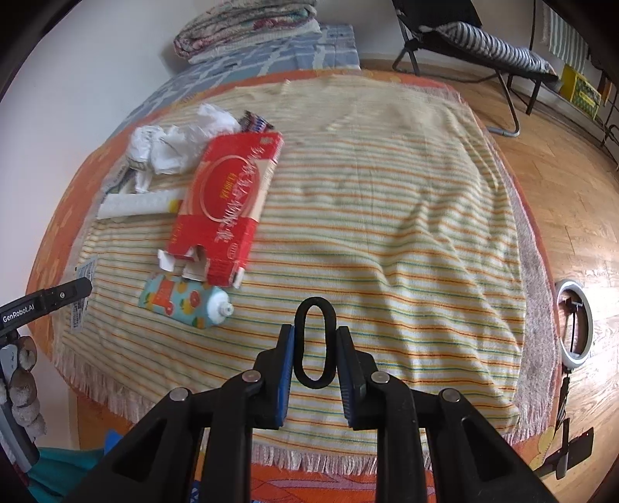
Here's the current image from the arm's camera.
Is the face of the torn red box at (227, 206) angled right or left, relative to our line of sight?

left

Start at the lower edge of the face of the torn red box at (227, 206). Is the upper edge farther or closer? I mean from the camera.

farther

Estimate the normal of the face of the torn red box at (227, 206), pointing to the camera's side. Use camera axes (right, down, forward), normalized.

x=-0.11, y=-0.36, z=-0.92

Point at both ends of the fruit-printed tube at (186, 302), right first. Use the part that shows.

(232, 314) and (141, 288)

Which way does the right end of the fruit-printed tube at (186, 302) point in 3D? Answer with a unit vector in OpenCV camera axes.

x=0.95, y=0.08, z=-0.30

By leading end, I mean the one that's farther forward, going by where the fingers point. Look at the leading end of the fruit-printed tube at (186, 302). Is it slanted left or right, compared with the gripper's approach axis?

left

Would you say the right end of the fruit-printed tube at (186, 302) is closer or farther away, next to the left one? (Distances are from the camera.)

closer

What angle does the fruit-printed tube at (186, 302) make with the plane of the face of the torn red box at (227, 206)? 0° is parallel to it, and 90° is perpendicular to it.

8 degrees

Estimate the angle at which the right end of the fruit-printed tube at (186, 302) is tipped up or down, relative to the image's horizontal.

down by 16 degrees

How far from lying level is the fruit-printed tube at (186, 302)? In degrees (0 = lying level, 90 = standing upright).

6 degrees

